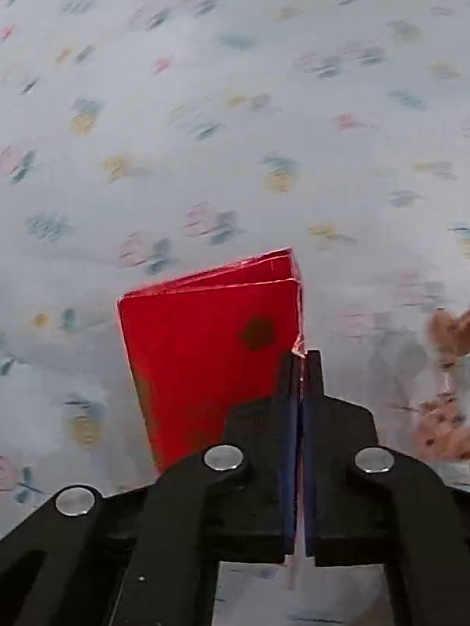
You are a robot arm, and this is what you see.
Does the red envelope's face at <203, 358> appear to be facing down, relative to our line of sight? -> Yes.
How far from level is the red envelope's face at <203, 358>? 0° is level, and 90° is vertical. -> 30°.
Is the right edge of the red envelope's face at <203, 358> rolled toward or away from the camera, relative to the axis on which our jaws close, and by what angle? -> Away by 4°.
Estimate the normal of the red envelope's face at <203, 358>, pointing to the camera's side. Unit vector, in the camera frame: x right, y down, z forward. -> [-0.05, 0.29, -0.96]
